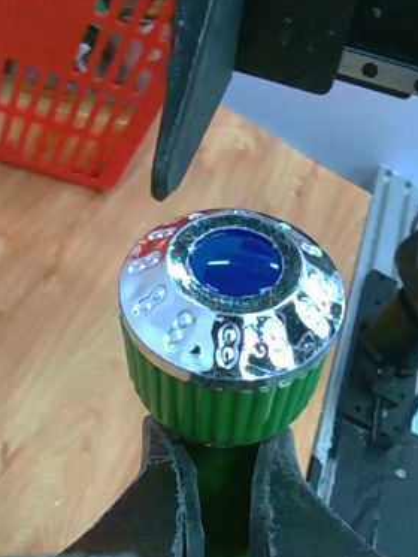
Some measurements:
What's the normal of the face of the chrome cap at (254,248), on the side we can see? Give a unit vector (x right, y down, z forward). [0.07, -0.55, -0.83]
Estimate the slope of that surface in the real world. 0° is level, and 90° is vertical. 20 degrees
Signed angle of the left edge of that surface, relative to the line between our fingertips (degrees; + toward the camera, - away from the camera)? 5
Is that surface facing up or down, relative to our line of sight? up
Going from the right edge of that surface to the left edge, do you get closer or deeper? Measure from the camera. closer
